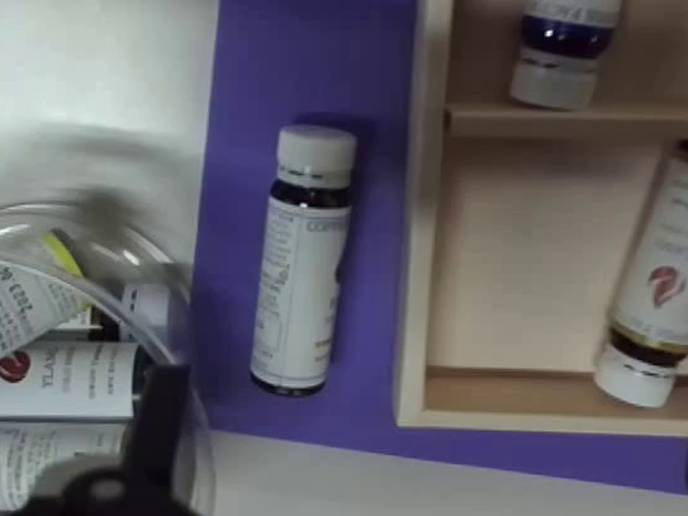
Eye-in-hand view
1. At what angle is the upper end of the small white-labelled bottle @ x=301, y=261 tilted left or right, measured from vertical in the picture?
Right by 8°
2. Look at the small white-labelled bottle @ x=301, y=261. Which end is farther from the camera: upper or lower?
The lower end
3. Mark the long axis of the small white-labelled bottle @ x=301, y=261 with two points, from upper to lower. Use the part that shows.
x=320, y=126 and x=283, y=395
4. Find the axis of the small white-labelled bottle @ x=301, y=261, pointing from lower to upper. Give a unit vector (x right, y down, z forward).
(0.15, -0.95, -0.27)
